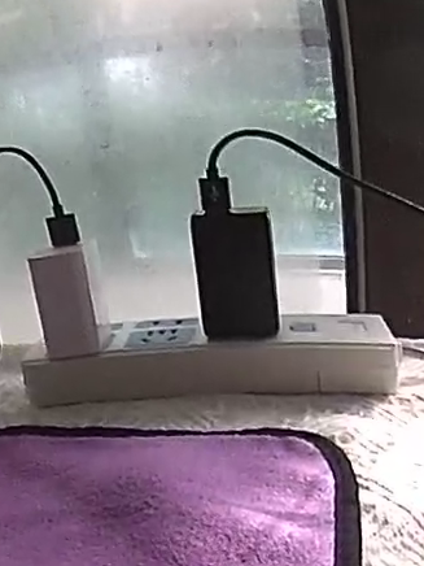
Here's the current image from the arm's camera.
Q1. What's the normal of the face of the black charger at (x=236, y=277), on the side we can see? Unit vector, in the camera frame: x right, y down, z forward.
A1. [-0.07, 0.17, -0.98]

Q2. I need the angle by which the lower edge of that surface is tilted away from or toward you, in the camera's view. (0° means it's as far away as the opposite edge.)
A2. Away by 9 degrees

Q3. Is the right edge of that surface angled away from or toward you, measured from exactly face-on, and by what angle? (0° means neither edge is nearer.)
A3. Toward by 2 degrees

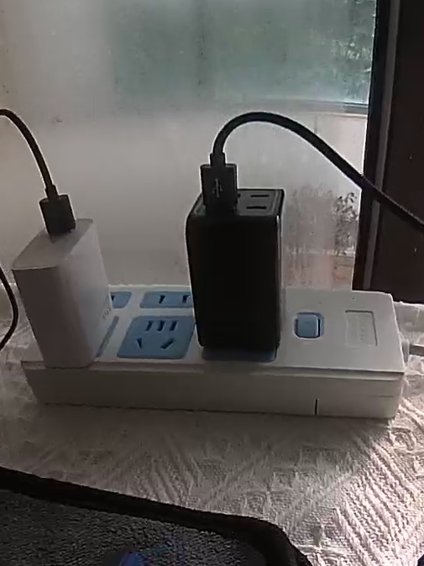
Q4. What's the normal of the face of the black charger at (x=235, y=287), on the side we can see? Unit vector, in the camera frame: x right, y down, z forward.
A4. [-0.14, 0.51, -0.85]

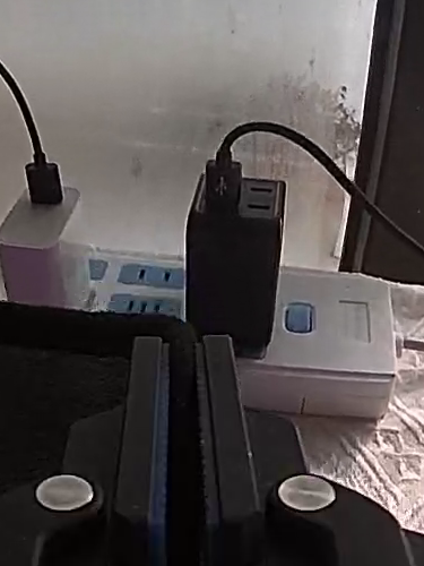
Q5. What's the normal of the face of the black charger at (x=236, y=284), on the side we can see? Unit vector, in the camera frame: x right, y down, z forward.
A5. [-0.09, 0.61, -0.78]

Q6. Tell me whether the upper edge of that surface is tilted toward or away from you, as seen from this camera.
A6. Toward

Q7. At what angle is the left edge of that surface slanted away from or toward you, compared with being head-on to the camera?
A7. Away by 4 degrees

